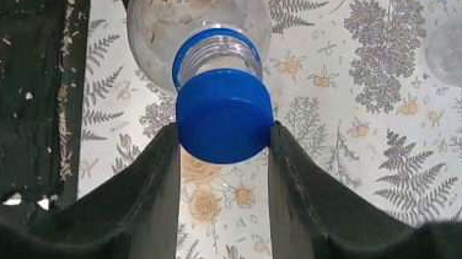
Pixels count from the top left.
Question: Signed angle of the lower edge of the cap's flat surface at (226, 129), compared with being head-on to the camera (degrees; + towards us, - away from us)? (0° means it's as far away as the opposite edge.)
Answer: -40

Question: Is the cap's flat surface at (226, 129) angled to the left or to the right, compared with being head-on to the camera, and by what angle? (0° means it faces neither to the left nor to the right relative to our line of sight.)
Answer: 5 deg to the right.

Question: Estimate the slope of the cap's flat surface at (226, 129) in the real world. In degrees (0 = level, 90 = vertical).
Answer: 41 deg.

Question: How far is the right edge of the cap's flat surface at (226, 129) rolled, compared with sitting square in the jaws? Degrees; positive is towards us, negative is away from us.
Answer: -5

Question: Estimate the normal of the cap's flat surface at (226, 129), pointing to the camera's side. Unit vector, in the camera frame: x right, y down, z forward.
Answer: (0.08, 0.65, -0.76)

